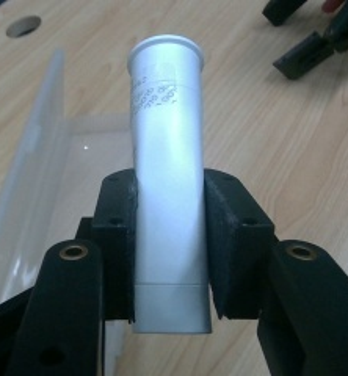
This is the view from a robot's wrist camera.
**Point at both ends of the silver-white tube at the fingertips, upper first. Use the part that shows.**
(162,35) and (174,333)

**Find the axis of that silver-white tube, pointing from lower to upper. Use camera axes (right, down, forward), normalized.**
x=-0.04, y=-0.95, z=0.31

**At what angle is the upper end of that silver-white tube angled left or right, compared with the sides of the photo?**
Left by 2 deg

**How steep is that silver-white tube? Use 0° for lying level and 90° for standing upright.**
16 deg

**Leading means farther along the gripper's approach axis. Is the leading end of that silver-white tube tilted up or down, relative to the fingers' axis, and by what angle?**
Up by 54 deg

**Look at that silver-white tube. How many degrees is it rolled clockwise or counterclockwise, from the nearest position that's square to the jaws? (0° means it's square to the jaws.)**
Counterclockwise by 1 deg

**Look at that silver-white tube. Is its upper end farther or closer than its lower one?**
Farther

